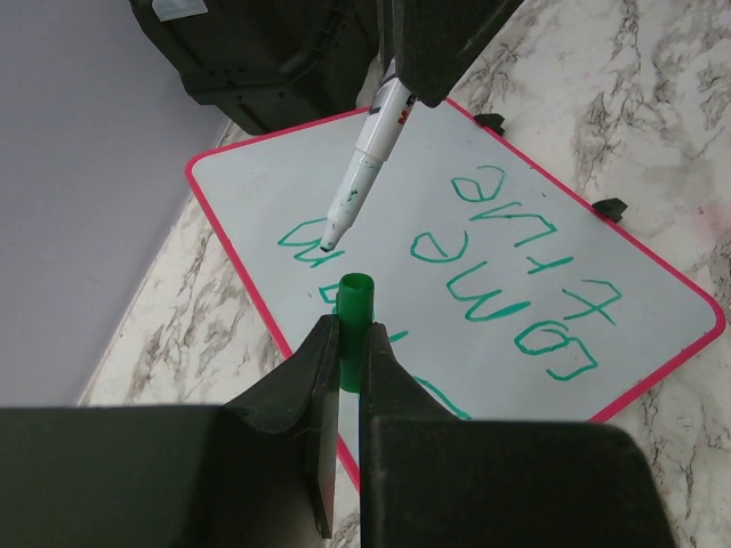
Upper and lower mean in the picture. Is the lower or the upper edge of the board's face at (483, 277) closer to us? The lower edge.
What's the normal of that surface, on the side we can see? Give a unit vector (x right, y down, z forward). x=0.04, y=-0.64, z=-0.77
